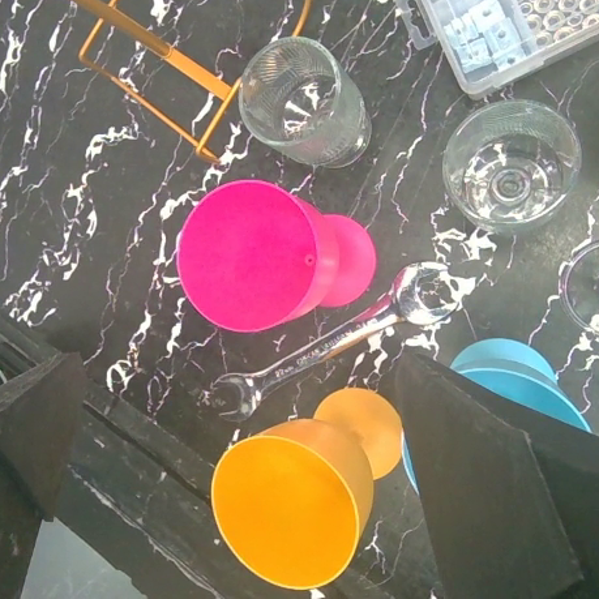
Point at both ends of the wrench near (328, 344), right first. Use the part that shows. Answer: (451, 275) and (210, 411)
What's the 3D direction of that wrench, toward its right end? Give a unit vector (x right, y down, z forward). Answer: (0.81, -0.50, -0.31)
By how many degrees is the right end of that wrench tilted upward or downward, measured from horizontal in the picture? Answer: 30 deg up
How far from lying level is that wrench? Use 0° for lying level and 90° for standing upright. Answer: 0 deg
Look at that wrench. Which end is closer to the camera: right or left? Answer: right
